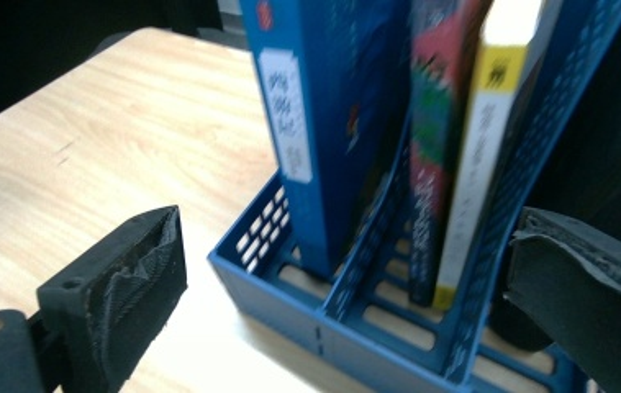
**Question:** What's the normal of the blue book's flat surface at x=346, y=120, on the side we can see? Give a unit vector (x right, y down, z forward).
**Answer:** x=0.85, y=0.35, z=-0.40

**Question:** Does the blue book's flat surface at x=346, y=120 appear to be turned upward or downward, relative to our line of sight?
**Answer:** downward

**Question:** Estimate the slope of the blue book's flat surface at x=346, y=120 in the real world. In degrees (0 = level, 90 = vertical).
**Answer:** 88°

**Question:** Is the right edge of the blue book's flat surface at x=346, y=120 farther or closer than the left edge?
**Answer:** farther

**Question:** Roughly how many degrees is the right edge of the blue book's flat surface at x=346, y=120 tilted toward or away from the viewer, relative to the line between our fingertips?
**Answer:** 58° away from the viewer

